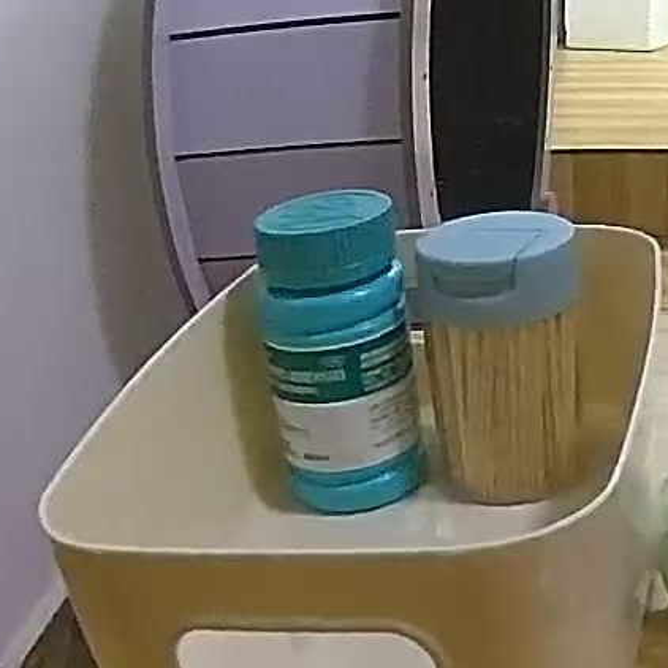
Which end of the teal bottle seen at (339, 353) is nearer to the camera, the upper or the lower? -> the upper end
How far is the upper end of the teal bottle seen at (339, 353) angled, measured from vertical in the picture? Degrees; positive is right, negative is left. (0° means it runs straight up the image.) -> -5
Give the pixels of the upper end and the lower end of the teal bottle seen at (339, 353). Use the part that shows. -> (329, 192) and (356, 514)
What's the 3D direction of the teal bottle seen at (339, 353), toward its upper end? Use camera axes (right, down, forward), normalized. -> x=-0.10, y=-0.95, z=-0.30
